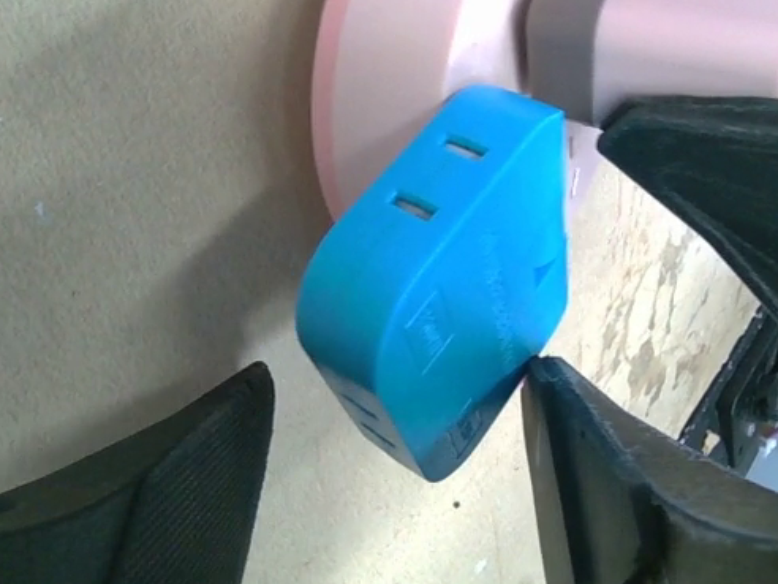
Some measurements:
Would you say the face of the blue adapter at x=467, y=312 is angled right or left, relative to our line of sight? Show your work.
Normal (right, down, forward): [0.74, 0.36, -0.57]
Result: right

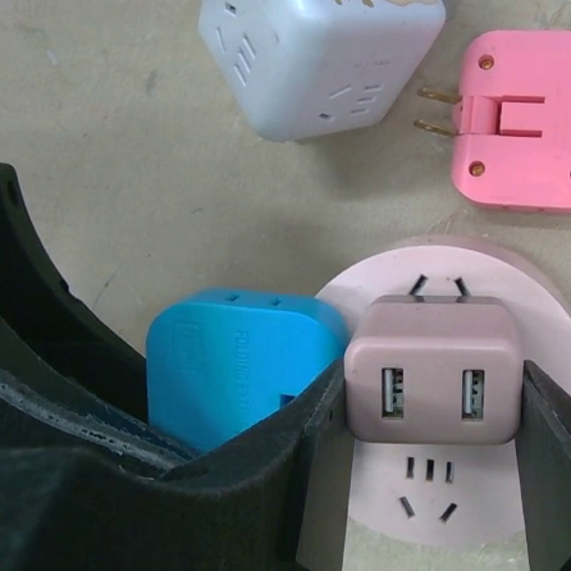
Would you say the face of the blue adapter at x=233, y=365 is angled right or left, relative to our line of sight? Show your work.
Normal (right, down, forward): [-0.30, 0.20, -0.93]
Result: left

